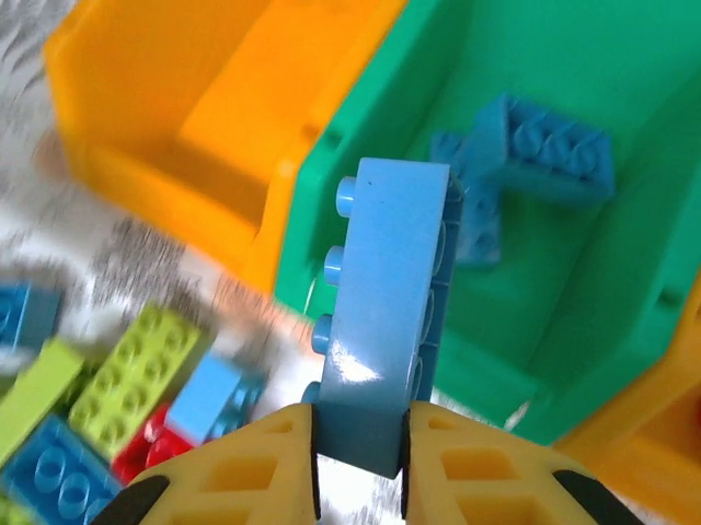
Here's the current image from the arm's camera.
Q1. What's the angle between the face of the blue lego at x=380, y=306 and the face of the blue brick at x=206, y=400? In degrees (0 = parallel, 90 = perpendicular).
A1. 15 deg

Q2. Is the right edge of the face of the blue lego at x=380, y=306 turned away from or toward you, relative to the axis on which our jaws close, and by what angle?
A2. 14 deg toward

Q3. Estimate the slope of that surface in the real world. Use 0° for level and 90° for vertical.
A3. 14 deg

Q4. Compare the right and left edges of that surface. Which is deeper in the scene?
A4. left

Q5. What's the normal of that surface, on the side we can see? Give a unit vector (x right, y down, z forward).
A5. x=-0.25, y=-0.04, z=-0.97

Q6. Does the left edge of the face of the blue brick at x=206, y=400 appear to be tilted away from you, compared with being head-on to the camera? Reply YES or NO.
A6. YES

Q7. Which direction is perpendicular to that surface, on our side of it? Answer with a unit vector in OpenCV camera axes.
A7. x=-0.09, y=-0.25, z=-0.96

